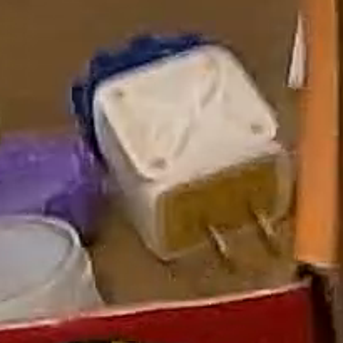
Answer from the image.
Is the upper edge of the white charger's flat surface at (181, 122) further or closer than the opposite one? further
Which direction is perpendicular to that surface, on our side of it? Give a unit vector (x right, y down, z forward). x=-0.09, y=-0.63, z=-0.77
